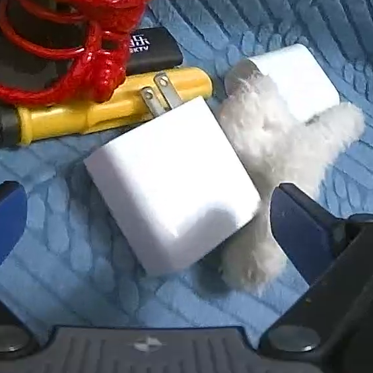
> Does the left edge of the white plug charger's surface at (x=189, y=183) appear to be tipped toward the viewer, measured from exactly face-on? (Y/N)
Y
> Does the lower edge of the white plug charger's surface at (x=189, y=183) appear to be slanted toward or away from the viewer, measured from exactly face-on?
Toward.
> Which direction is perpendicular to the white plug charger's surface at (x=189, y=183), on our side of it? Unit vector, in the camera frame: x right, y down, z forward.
[0.41, -0.14, -0.90]
